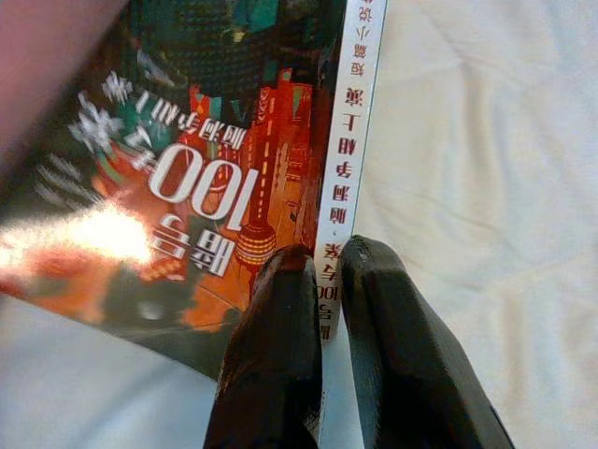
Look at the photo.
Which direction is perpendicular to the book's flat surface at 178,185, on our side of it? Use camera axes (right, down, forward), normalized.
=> [-0.05, -0.09, -0.99]
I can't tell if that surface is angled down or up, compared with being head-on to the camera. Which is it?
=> Up.
